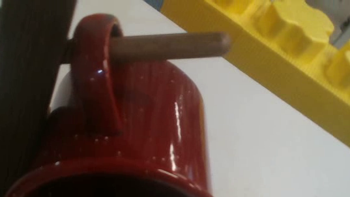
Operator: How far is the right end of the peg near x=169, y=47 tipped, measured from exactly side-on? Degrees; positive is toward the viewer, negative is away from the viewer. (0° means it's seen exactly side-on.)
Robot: 6
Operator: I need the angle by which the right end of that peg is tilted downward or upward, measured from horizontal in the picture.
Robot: up by 4 degrees
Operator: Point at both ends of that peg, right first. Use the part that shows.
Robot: x=230, y=43 and x=109, y=51
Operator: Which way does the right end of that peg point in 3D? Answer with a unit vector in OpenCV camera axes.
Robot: [1.00, -0.03, -0.09]
